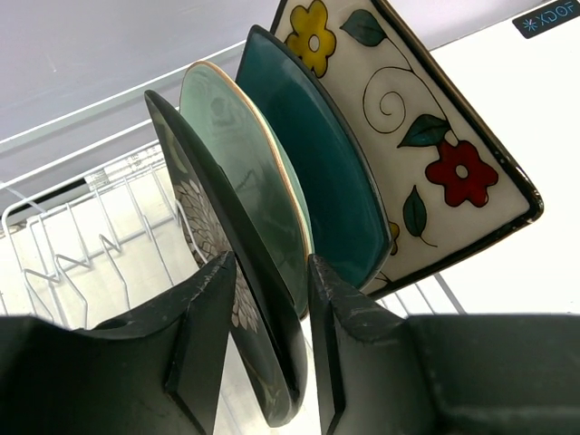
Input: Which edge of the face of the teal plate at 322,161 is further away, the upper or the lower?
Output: the lower edge
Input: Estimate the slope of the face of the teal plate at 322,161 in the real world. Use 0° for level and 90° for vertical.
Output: 64°
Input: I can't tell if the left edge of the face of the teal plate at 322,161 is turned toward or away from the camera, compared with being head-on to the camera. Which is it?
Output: away from the camera
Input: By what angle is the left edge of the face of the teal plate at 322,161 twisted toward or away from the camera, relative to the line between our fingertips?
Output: 49° away from the camera
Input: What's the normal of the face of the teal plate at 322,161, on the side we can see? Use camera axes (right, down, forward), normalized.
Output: [-0.75, 0.27, -0.60]
